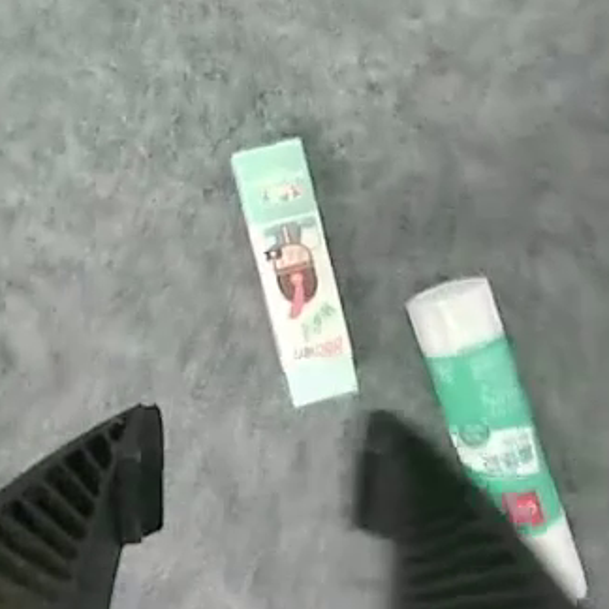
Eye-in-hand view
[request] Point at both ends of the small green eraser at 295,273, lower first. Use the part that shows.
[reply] 327,400 and 263,145
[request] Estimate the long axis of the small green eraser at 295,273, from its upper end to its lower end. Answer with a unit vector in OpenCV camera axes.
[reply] x=0.24, y=0.96, z=0.12
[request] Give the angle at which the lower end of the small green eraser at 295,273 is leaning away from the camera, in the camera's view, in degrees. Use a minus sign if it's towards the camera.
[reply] 5
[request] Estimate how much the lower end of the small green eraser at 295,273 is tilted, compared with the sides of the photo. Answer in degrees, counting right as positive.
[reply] 14
